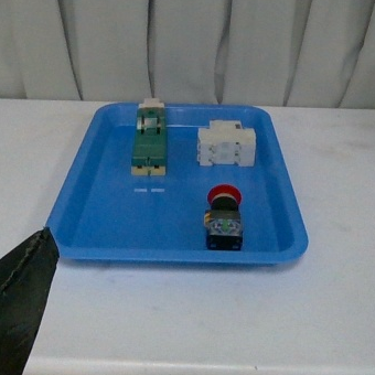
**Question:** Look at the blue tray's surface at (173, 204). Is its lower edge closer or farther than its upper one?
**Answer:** closer

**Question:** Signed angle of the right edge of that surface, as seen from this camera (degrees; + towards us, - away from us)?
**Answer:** 1

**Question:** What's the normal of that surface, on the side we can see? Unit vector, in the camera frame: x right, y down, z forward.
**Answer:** (0.01, -0.79, -0.61)

